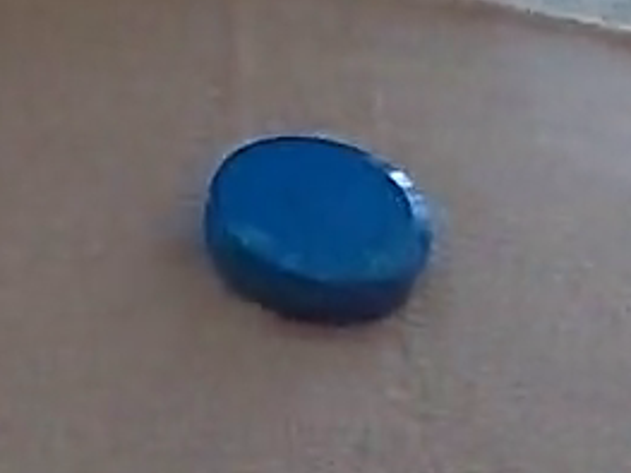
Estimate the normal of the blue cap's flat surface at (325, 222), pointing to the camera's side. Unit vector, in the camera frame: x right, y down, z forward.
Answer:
(0.22, -0.73, -0.64)
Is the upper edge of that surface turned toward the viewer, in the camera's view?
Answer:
No
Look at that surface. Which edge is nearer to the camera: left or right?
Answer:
The left edge
